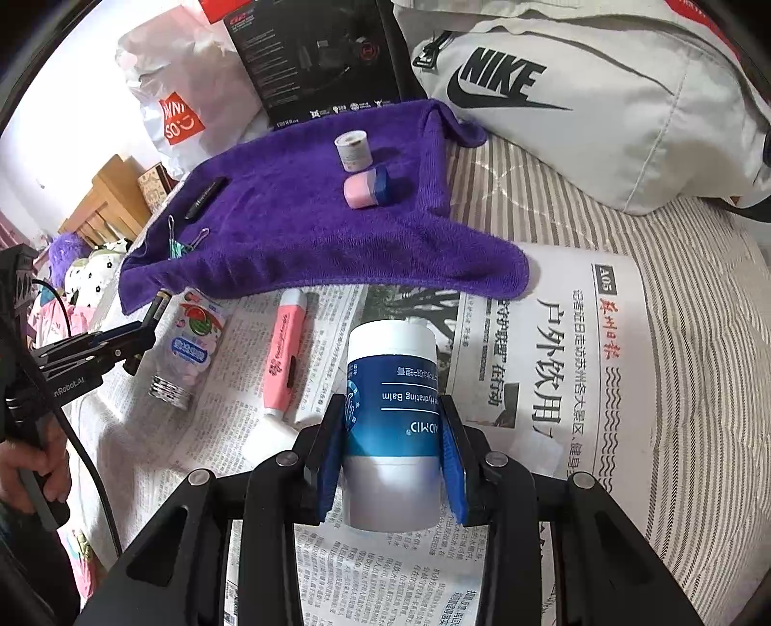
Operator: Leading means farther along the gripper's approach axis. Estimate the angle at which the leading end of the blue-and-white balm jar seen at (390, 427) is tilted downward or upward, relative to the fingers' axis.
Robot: Up by 54 deg
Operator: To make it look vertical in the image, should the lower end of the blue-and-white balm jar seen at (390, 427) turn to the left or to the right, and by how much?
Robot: Turn it right by 2 deg
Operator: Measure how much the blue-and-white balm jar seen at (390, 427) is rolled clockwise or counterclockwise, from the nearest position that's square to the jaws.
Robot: CW by 2 deg
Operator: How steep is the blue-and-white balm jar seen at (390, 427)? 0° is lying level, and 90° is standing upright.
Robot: 8 deg
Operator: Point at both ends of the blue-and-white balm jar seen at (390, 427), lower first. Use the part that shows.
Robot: (386, 532) and (393, 320)
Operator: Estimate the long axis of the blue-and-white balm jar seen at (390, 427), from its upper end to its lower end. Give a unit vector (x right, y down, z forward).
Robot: [-0.04, 0.91, -0.41]
